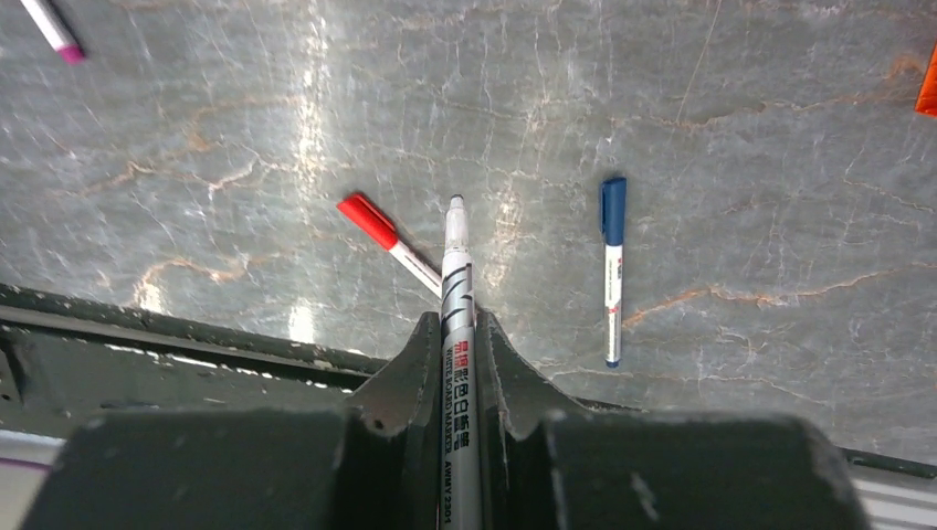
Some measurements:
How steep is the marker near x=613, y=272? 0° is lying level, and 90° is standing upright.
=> 0 degrees
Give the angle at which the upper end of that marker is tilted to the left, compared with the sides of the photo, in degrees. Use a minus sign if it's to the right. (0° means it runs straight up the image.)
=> 1
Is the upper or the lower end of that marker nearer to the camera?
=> Upper
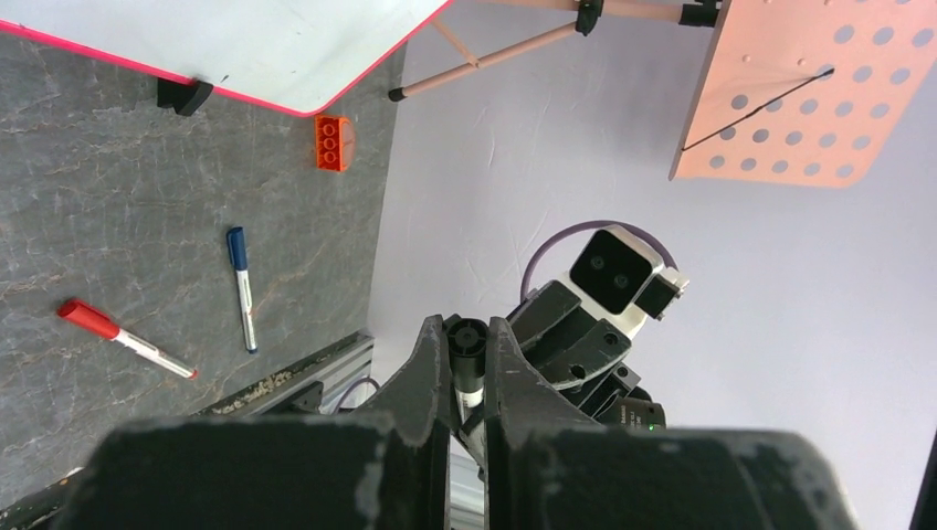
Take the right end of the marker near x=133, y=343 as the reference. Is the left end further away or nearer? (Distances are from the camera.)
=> Nearer
